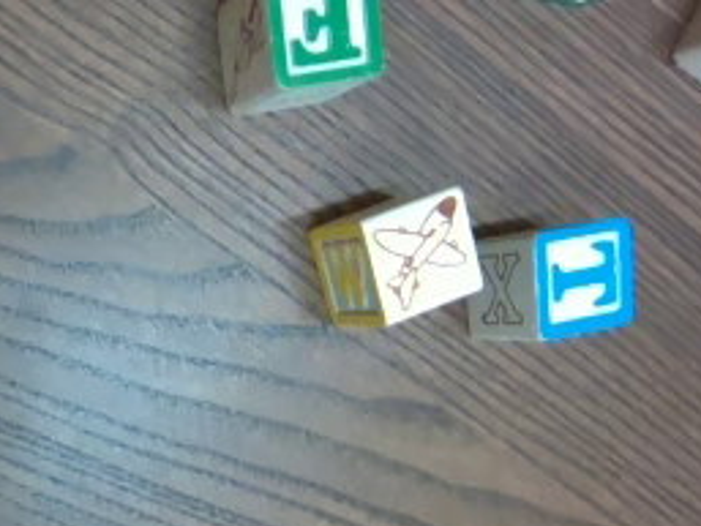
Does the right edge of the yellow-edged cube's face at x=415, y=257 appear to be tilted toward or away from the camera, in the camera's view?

away

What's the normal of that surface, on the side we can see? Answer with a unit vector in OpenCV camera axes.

(0.44, -0.03, -0.90)

